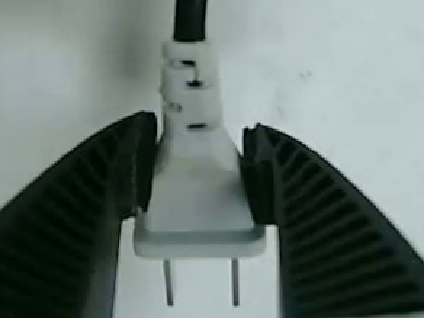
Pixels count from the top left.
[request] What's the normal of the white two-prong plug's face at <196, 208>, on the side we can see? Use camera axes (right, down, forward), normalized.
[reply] [-0.04, -0.13, -0.99]
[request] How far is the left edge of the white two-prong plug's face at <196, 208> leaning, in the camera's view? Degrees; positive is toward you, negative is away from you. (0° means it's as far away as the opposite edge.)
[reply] -3
